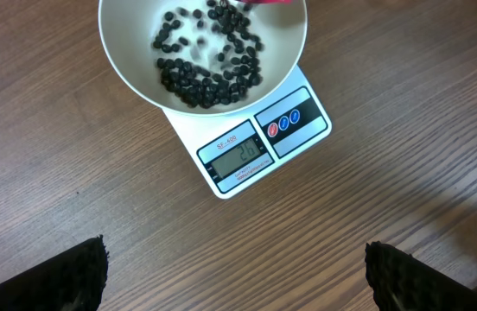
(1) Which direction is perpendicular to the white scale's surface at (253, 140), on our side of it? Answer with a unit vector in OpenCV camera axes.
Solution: x=0.10, y=0.02, z=-0.99
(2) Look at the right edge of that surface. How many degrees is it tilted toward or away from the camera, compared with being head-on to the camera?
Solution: 9° away
